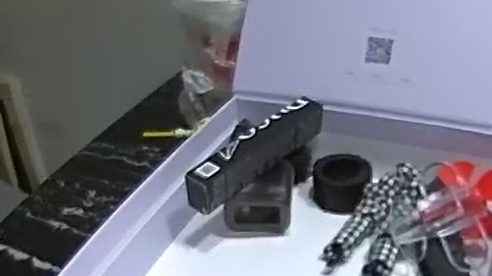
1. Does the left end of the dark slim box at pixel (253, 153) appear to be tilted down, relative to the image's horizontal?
yes
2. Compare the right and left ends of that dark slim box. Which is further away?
right
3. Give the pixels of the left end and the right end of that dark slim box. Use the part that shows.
(187, 201) and (321, 106)
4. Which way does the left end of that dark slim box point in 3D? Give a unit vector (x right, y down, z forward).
[-0.67, 0.44, -0.60]
